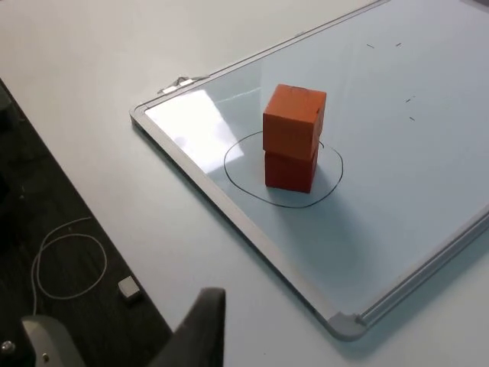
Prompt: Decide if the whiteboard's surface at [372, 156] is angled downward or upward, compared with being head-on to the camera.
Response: Up.

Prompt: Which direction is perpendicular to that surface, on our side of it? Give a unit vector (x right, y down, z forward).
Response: (-0.02, -0.69, -0.72)

